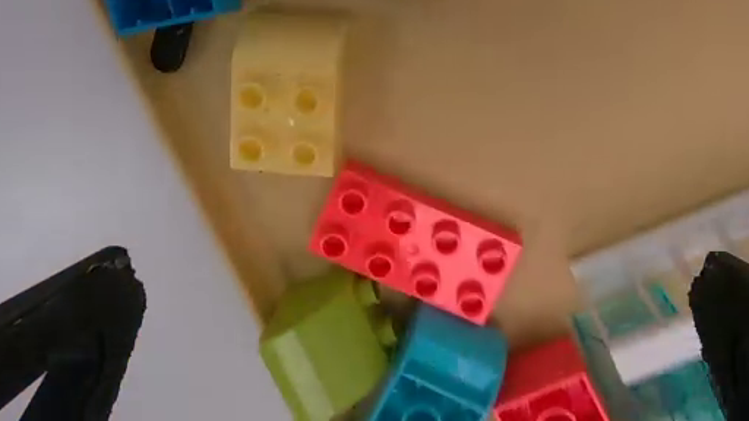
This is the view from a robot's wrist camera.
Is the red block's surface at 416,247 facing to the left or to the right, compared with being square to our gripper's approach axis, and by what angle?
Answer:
To the left by 3°.
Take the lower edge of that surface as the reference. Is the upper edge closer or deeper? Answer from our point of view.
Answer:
Closer.
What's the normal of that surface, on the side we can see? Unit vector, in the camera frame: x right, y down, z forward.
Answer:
x=-0.11, y=0.35, z=-0.93
